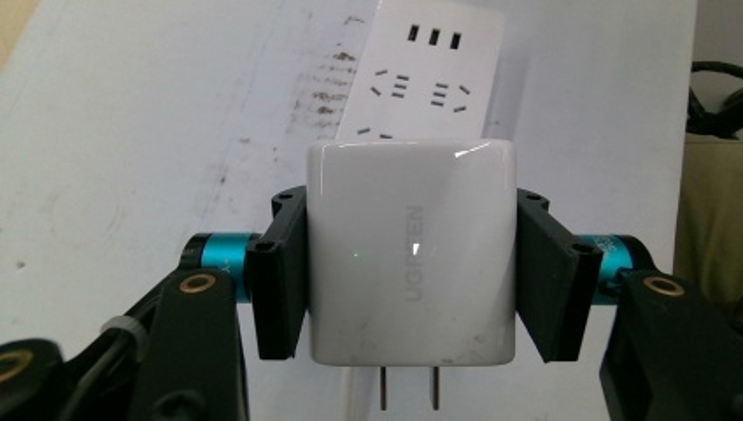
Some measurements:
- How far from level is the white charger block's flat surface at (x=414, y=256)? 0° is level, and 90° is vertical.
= 16°
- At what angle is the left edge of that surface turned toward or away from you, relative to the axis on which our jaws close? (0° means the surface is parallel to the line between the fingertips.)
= 0°
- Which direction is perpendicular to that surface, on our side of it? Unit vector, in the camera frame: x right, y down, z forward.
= x=0.01, y=0.02, z=-1.00
